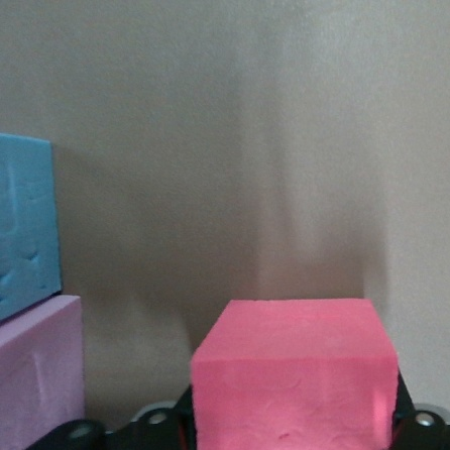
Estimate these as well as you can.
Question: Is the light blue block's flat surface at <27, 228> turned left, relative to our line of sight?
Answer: no

